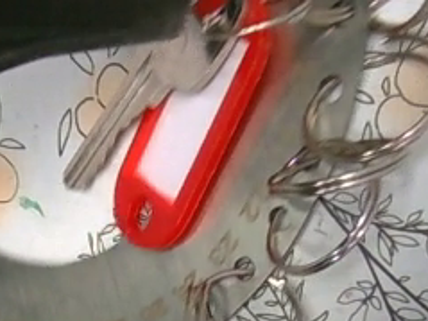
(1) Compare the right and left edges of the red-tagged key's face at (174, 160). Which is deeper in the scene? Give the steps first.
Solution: Normal (right, down, forward): x=-0.44, y=-0.25, z=-0.86
Result: left
